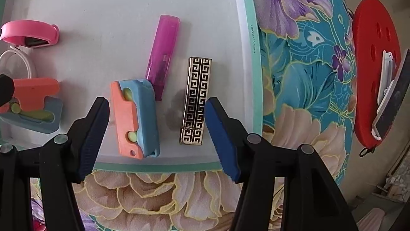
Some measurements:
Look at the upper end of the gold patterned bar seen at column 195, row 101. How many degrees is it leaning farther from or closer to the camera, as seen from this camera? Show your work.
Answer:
Ends: upper column 200, row 57; lower column 188, row 144
Axis, lower to upper (right, down, forward): [0.12, -0.98, -0.15]
Result: 5° closer
